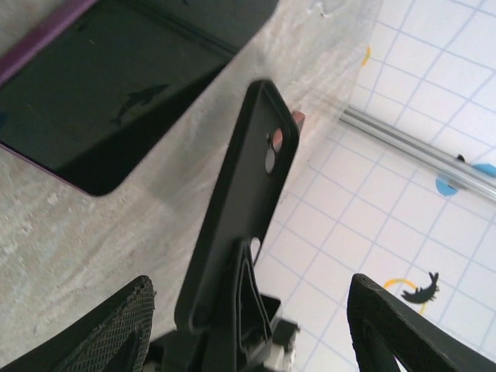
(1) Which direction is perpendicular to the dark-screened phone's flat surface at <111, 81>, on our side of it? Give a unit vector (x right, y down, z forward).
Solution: [0.79, 0.52, -0.31]
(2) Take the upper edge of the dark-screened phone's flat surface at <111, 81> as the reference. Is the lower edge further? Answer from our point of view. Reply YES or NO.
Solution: YES
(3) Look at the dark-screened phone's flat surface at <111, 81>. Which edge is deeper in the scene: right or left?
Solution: Right.
